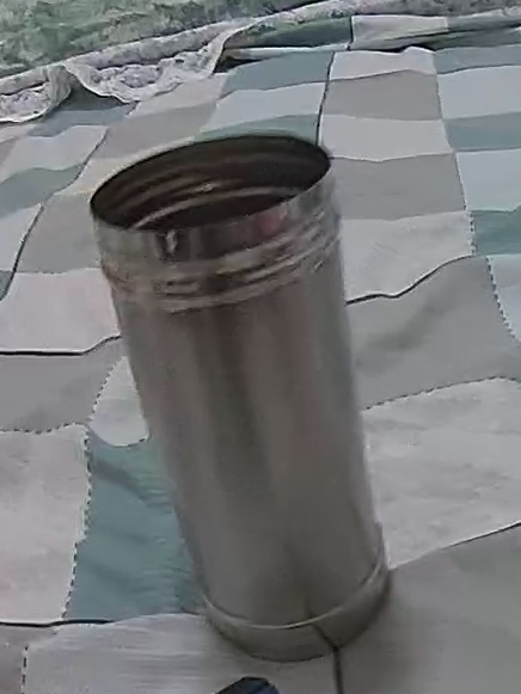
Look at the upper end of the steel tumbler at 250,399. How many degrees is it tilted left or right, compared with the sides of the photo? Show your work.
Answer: Ends: upper 210,141; lower 309,655
Result: left by 11°
